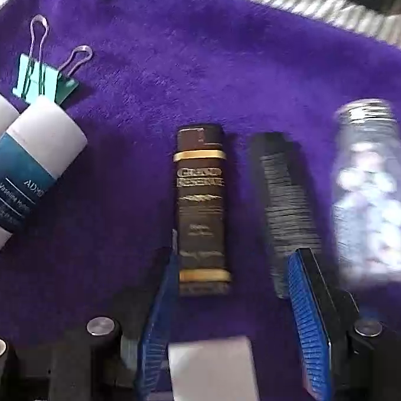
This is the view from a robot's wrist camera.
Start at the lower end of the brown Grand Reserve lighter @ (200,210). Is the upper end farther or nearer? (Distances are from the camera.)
farther

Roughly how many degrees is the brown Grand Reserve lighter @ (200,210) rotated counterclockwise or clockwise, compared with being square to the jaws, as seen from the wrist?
CCW by 5°

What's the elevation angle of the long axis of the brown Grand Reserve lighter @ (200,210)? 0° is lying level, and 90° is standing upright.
1°

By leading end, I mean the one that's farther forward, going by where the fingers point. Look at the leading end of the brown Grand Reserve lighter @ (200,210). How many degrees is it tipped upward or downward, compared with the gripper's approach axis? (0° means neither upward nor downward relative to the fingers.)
up by 47°

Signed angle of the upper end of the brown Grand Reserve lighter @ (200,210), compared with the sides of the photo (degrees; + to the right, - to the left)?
-2

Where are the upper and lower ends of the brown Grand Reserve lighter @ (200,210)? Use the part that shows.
(198,124) and (204,296)

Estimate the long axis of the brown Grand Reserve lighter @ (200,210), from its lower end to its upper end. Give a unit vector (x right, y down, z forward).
x=-0.02, y=-0.92, z=0.39

